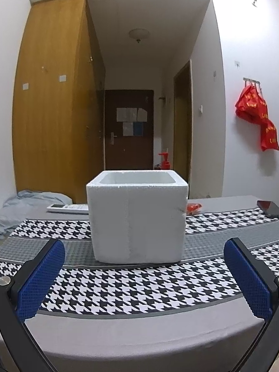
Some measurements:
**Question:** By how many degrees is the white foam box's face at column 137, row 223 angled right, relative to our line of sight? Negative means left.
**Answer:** 0

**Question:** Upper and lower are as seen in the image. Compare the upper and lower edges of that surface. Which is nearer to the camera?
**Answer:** upper

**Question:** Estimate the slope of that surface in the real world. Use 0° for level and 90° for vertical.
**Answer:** 90°

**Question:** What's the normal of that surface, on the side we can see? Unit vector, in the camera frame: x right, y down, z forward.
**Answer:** x=0.01, y=0.23, z=-0.97

